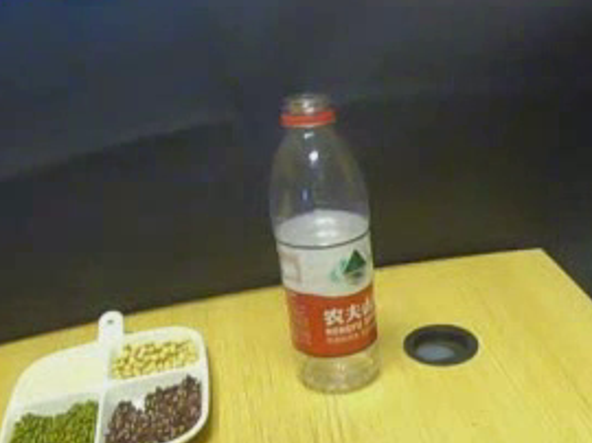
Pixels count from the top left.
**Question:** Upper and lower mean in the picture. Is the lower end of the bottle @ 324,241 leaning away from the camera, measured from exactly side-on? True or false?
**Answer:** true

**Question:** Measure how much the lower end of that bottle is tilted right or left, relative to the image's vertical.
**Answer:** right by 6 degrees

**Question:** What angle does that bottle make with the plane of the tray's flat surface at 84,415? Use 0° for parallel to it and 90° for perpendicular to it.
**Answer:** 78 degrees

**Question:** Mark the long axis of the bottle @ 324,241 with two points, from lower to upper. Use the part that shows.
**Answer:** 338,390 and 306,94

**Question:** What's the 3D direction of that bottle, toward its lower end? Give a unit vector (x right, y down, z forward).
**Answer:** [0.10, 0.98, 0.19]

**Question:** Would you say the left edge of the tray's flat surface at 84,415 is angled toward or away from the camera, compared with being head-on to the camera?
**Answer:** away

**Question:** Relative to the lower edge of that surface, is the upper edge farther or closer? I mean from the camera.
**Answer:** farther

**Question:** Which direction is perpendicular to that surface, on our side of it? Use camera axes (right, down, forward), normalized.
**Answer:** [-0.17, -0.91, -0.38]

